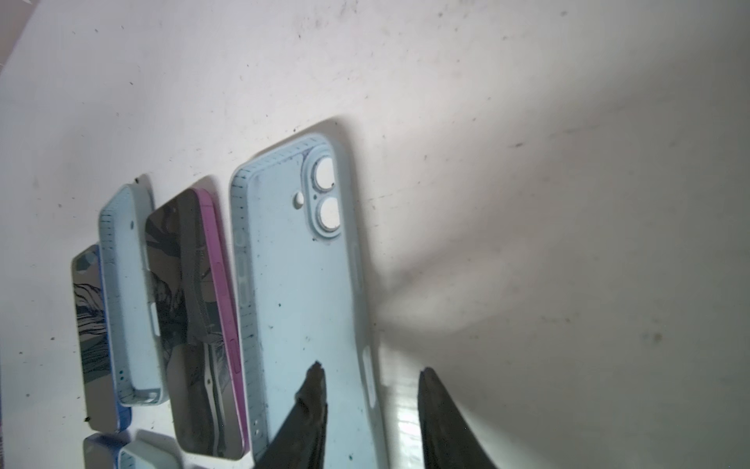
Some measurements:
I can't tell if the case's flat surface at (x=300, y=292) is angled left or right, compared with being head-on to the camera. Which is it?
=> left
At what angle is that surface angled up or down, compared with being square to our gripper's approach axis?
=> up by 27°
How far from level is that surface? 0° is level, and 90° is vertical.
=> 0°
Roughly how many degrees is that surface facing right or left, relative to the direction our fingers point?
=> left by 31°
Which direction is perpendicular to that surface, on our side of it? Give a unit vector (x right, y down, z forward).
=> (-0.46, 0.01, -0.89)
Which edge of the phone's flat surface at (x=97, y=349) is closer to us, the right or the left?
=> right
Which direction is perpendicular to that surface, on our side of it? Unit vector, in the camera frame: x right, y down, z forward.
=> (-0.45, 0.02, -0.89)
